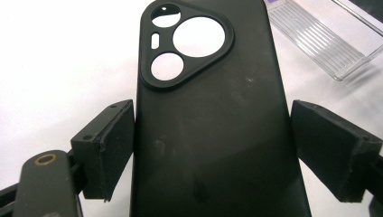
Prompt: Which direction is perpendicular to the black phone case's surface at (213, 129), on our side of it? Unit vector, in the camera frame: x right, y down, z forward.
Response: x=-0.09, y=-0.29, z=-0.95

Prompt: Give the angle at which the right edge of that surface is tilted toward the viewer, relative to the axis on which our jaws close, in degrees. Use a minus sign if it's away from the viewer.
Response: 5

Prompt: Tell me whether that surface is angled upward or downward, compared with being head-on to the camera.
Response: upward

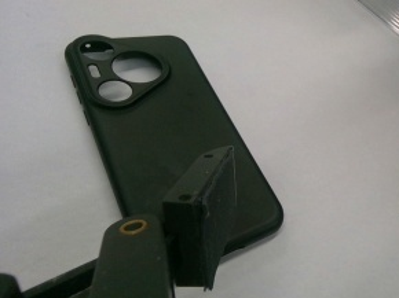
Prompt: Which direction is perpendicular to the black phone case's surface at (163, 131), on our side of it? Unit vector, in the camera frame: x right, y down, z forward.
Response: x=0.09, y=-0.56, z=-0.83

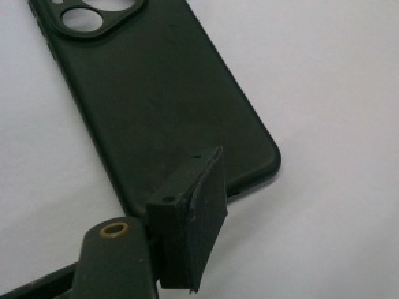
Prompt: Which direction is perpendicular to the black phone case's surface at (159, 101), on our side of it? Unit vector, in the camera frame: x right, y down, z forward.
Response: x=0.06, y=-0.45, z=-0.89

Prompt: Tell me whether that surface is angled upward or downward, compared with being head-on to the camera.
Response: upward

